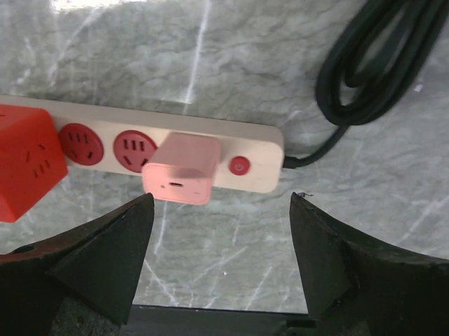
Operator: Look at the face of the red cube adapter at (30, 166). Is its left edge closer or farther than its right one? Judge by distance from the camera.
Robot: Closer
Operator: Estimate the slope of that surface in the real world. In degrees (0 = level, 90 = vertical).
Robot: 90°
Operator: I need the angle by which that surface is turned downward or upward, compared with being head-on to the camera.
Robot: Down by 8°
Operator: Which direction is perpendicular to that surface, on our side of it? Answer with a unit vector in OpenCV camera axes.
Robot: (0.99, 0.09, -0.11)
